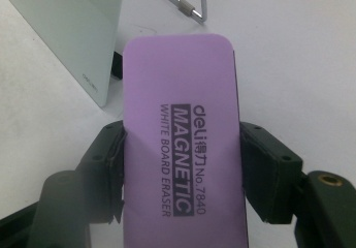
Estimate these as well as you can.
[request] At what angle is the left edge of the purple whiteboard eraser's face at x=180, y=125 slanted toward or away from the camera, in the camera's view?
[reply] 2° toward.
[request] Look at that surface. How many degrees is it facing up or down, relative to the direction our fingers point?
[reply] 23° up.
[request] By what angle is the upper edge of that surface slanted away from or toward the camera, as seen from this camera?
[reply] 5° away.
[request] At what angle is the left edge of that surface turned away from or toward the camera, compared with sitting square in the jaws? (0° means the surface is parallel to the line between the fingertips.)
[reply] 3° away.
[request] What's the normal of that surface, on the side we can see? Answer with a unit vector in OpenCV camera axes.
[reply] x=0.03, y=-0.09, z=-1.00
